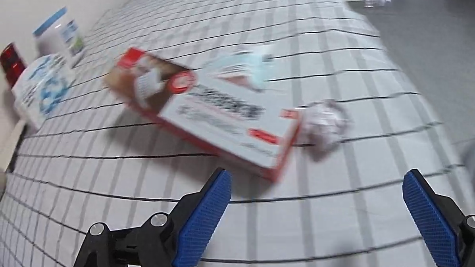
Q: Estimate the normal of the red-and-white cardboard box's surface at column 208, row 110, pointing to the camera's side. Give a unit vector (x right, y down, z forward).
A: x=-0.16, y=-0.51, z=-0.85
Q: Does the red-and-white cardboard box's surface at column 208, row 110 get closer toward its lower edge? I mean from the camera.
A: Yes
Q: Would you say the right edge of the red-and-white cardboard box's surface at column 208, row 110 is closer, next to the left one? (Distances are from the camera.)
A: Yes
